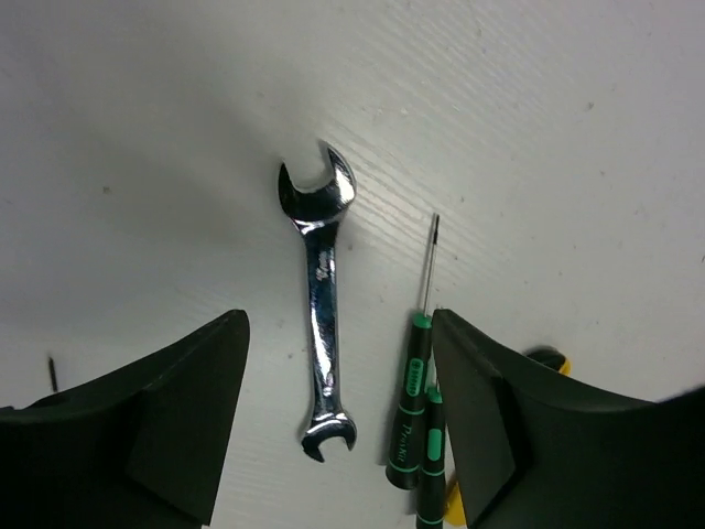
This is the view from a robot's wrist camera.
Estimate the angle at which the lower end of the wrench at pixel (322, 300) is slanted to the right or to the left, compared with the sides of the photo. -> 3 degrees right.
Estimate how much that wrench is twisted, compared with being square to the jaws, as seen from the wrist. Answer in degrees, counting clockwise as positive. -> -1
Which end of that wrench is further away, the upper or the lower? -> Lower.
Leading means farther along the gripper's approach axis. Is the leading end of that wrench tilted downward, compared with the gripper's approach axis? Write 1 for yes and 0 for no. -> 0
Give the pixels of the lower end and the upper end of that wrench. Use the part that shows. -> (332, 461) and (313, 146)
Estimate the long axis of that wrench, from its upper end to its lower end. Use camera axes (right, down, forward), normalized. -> (0.03, 0.93, 0.37)
